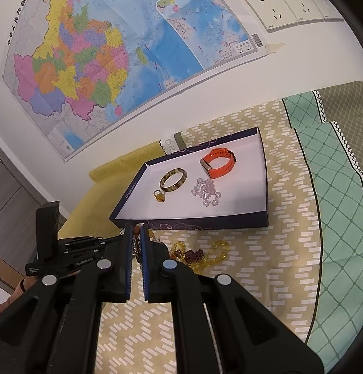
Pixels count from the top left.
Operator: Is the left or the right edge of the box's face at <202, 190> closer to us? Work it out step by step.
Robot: Normal (right, down, forward): x=-0.48, y=-0.65, z=-0.58
Result: the right edge
